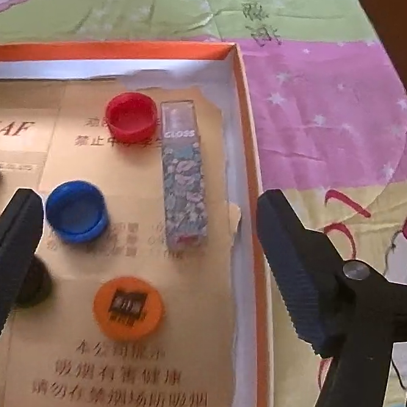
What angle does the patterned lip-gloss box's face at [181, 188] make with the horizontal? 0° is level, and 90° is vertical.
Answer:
5 deg.
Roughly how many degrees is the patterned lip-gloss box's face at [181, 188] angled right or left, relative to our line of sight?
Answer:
Left by 3 deg.
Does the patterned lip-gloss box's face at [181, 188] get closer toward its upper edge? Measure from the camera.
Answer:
No.
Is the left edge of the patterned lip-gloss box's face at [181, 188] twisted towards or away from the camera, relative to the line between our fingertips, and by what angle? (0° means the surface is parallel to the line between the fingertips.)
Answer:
Away from the camera by 7 deg.
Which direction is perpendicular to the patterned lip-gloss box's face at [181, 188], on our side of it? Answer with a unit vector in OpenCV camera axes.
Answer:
(0.00, -0.42, -0.91)
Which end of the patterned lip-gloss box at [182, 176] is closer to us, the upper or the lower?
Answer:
The lower end.
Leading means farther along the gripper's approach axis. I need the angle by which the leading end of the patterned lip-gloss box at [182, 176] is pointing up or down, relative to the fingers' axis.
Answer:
Up by 33 deg.
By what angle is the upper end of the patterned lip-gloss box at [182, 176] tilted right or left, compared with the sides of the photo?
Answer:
Left by 4 deg.
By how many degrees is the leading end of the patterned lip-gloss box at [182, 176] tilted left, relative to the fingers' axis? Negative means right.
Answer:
1
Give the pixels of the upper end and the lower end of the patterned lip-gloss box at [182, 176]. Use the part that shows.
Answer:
[176, 101] and [187, 250]
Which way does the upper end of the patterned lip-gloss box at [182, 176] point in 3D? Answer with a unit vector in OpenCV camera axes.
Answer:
(-0.09, -0.90, 0.43)
